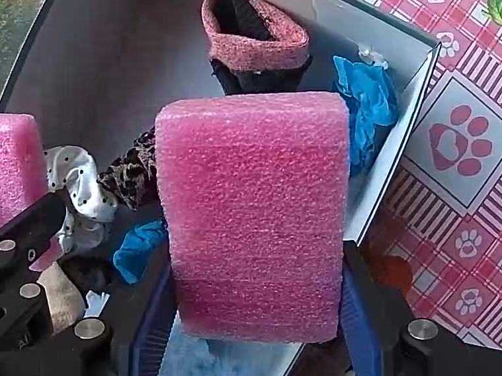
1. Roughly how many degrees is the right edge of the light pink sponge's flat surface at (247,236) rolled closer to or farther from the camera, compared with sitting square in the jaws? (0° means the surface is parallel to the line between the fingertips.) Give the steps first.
Normal (right, down, forward): (-0.09, 0.31, -0.95)
Line between the fingertips: (1.00, 0.00, -0.01)
Result: Closer to the camera by 4°.
